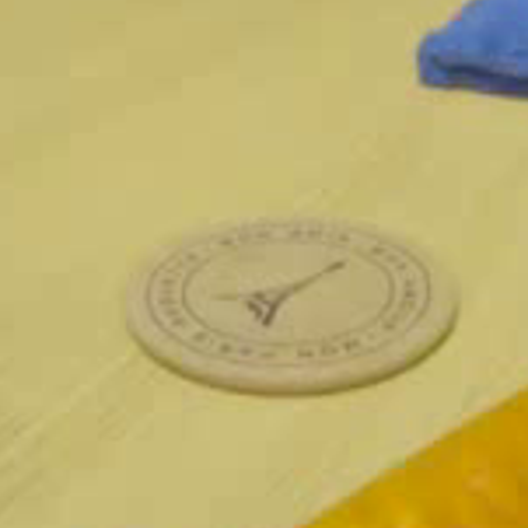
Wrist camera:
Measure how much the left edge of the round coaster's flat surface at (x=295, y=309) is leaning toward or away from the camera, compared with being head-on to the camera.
8 degrees away from the camera
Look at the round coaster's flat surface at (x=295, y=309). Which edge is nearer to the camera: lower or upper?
the lower edge
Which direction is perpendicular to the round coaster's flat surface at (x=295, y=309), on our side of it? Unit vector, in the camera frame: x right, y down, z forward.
x=-0.08, y=-0.86, z=-0.51
